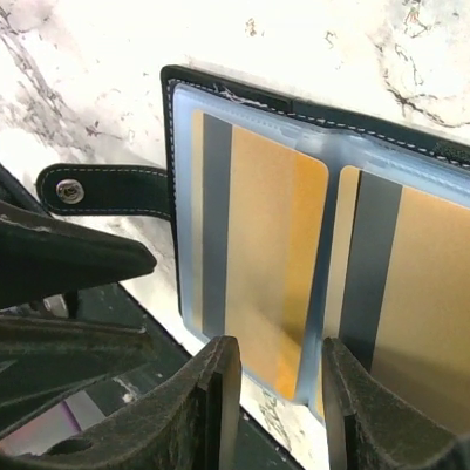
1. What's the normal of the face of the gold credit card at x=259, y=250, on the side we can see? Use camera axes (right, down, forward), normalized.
x=-0.72, y=0.27, z=-0.64
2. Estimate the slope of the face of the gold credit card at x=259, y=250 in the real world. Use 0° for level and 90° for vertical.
3 degrees
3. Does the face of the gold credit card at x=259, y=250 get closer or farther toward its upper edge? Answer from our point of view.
Closer
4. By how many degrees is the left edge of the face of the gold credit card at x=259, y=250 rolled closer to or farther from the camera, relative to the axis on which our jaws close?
Farther from the camera by 40 degrees
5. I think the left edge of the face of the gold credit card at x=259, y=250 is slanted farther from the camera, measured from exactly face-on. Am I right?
Yes
